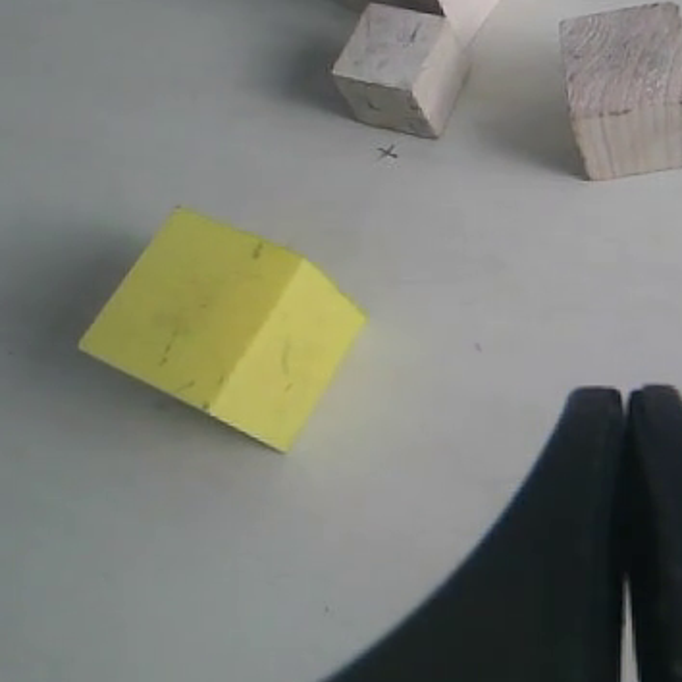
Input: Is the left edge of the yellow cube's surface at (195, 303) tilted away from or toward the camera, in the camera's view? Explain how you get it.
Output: Normal (right, down, forward): (-0.38, -0.34, -0.86)
Result: away from the camera
